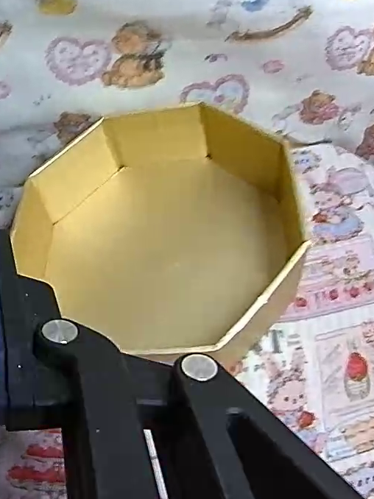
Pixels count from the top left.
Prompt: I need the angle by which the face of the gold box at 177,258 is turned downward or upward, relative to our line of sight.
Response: Up by 31°

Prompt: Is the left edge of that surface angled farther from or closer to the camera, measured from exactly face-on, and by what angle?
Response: Farther by 6°

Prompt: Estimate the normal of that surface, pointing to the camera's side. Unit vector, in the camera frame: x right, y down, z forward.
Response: x=-0.07, y=-0.52, z=-0.85

